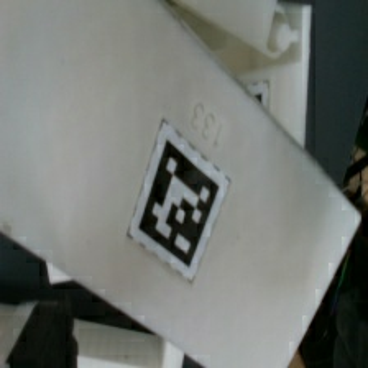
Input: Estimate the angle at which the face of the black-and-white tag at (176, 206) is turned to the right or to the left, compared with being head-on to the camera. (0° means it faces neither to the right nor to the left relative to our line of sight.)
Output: 5 deg to the right
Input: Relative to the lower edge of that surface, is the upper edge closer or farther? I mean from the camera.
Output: Closer
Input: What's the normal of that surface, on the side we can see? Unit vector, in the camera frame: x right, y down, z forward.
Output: (0.10, 0.41, -0.91)
